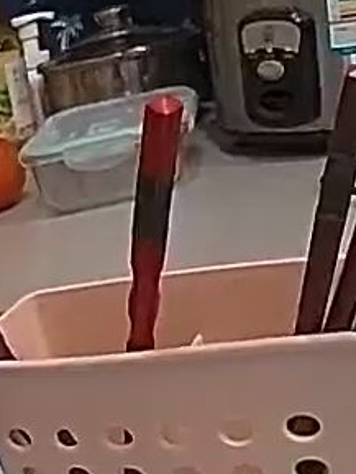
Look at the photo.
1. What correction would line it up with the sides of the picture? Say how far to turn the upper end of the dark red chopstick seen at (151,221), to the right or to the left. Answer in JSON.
{"turn": "left", "degrees": 6}
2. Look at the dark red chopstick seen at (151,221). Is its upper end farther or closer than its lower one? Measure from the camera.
closer
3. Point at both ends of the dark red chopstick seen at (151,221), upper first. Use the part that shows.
(166,94) and (140,350)
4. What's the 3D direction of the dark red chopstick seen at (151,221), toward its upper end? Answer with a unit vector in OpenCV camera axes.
x=0.07, y=-0.74, z=-0.67
